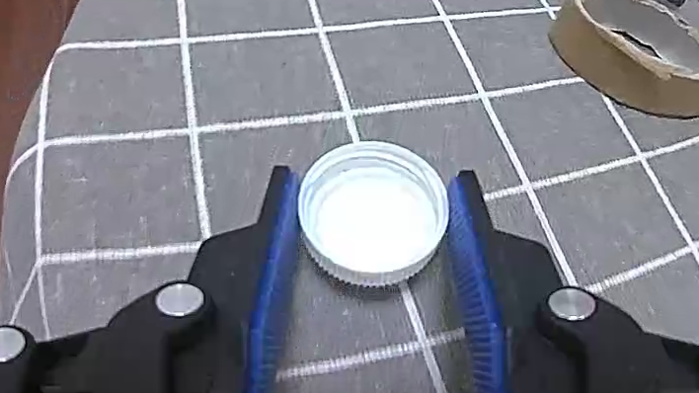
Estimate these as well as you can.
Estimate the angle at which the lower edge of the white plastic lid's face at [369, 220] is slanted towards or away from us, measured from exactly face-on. 20° towards us
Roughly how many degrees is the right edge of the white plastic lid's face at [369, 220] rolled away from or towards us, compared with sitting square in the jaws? 9° away from us
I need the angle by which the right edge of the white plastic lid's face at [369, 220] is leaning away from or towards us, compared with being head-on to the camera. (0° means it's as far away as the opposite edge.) 10° away from us
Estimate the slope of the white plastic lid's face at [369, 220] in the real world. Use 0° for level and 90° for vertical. 8°
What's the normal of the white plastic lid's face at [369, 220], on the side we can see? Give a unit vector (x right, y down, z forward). [0.13, -0.37, -0.92]
